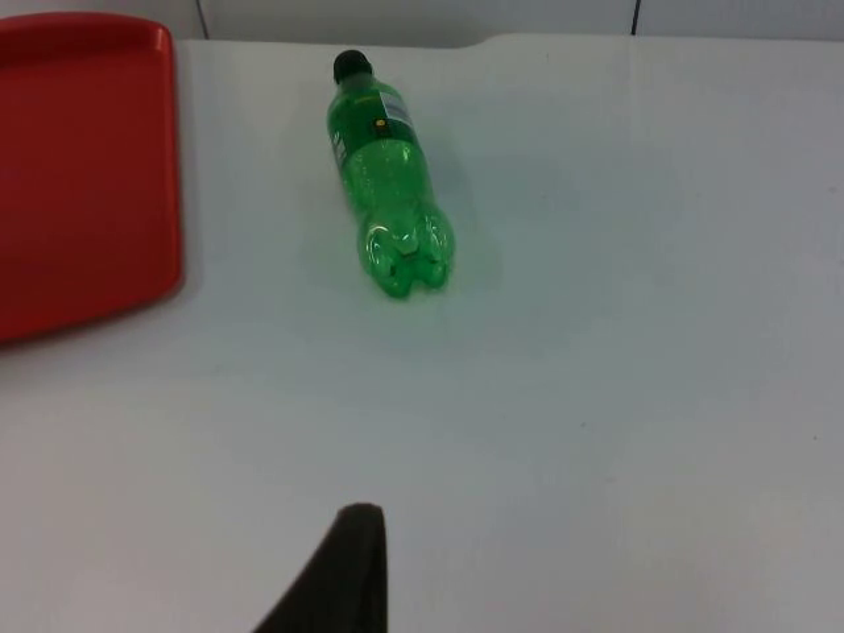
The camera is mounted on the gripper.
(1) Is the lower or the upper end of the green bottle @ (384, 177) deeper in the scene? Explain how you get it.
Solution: Ends: upper (346, 51); lower (419, 294)
Axis, lower to upper (right, down, forward): x=-0.23, y=-0.79, z=0.57
Result: upper
